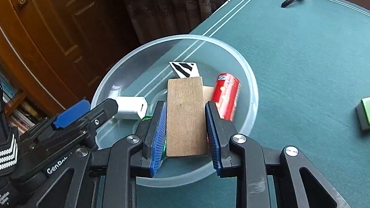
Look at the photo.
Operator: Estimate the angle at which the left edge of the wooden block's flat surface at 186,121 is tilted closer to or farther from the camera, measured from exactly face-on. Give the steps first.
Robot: Normal (right, down, forward): (-0.09, -0.40, -0.91)
Result: farther by 5°
